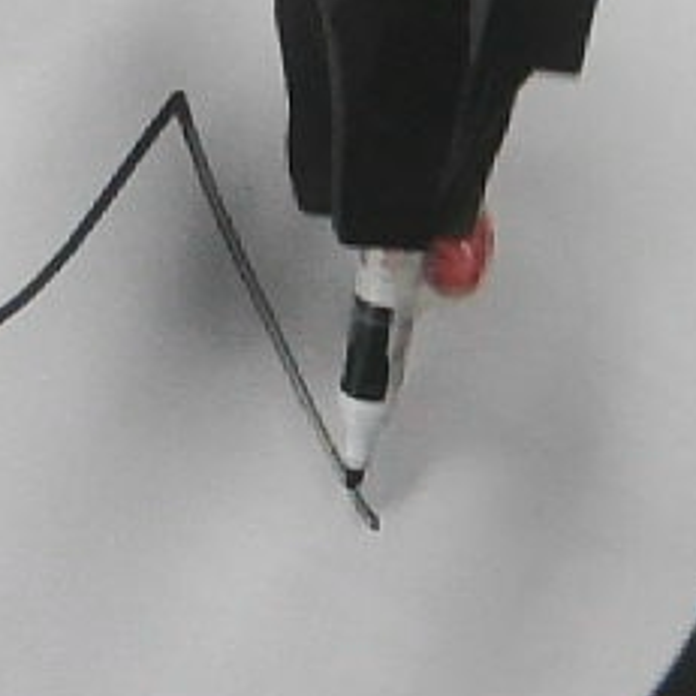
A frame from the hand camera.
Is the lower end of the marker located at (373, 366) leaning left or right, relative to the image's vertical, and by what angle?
left by 11°

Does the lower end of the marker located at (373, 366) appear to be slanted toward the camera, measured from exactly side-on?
no

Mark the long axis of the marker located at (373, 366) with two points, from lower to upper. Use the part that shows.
(349, 486) and (396, 246)

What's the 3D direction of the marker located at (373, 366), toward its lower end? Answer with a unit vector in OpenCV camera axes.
[-0.14, 0.78, 0.61]

